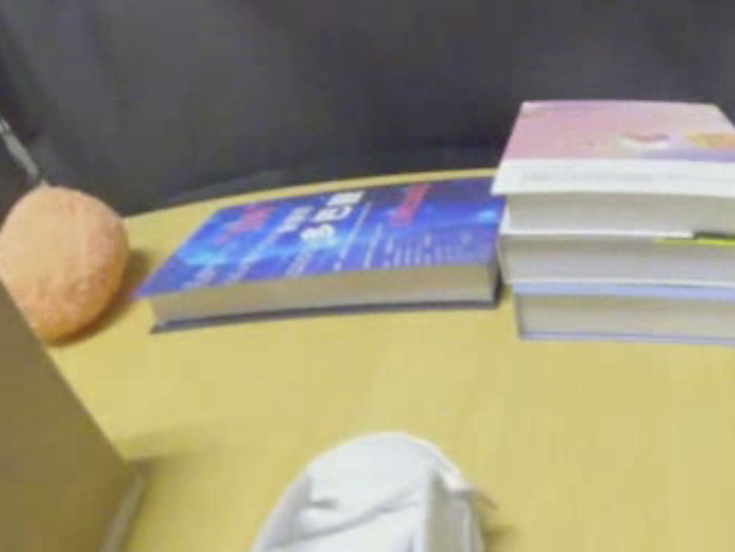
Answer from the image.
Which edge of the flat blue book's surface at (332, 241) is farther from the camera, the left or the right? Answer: Left.
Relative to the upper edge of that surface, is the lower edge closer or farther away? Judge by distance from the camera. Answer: Closer.
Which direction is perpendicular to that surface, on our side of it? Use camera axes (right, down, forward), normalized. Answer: (-0.24, -0.86, -0.45)
